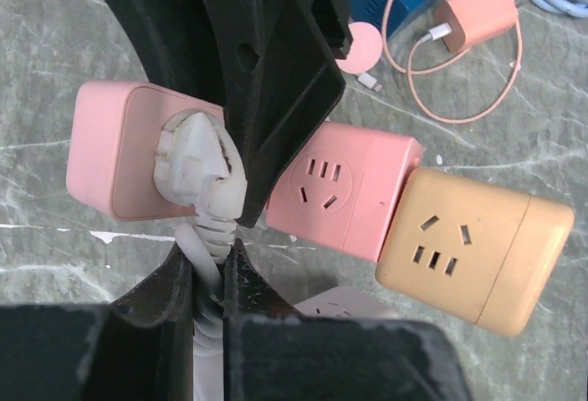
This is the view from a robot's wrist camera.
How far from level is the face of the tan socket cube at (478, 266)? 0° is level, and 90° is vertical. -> 32 degrees
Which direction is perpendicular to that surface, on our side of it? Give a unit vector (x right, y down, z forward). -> x=-0.39, y=0.05, z=-0.92
